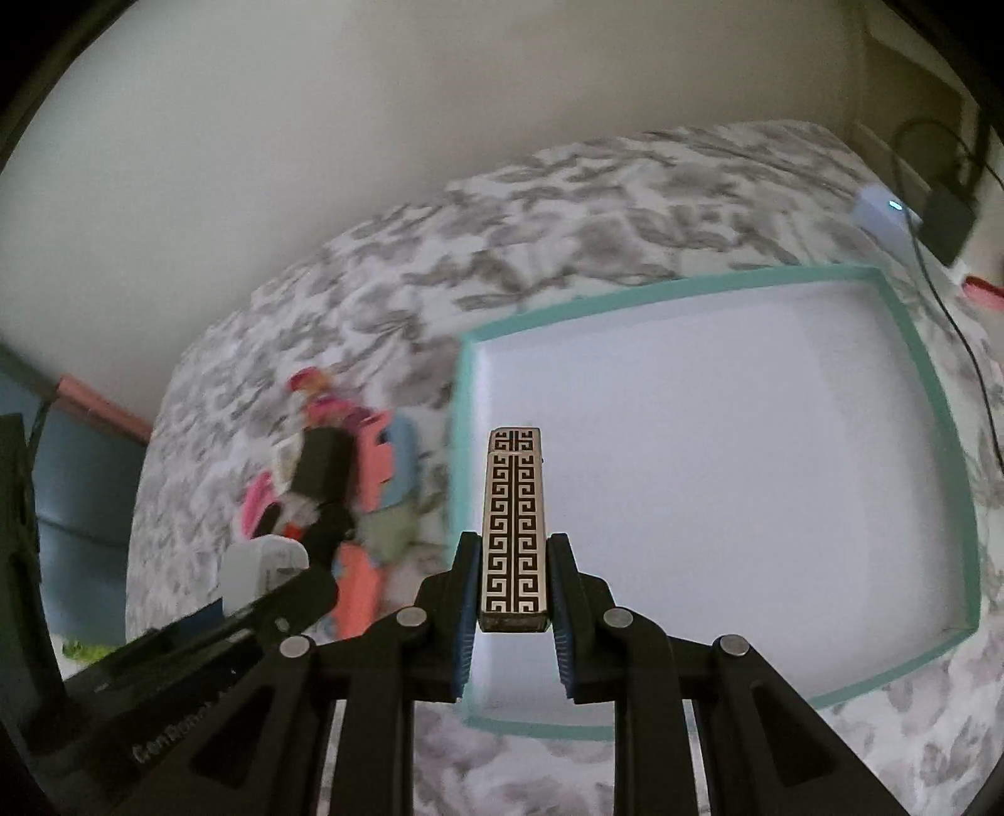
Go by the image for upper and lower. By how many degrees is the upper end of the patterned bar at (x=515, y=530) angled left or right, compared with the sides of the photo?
1° right.
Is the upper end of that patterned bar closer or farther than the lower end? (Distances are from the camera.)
Farther.
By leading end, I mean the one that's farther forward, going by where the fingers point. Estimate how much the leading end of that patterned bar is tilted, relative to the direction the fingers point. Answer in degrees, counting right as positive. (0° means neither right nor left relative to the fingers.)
2
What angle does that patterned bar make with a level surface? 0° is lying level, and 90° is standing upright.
23°.
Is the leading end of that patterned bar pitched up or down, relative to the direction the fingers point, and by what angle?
29° up.
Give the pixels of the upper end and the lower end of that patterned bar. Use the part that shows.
(x=517, y=426) and (x=513, y=633)
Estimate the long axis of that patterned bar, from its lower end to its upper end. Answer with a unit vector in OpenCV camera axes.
x=0.04, y=-0.62, z=0.78
